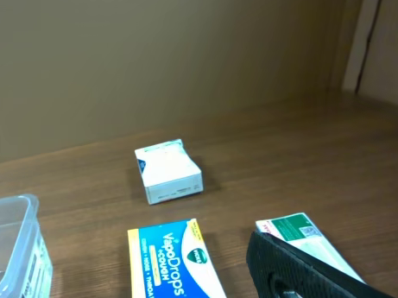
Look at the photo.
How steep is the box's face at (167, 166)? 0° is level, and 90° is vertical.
6°
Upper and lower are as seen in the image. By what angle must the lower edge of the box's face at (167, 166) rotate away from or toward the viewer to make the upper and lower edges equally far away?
turn it 52° away from the viewer
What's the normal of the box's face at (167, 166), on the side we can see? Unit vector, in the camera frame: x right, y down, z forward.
(-0.09, -0.82, -0.57)
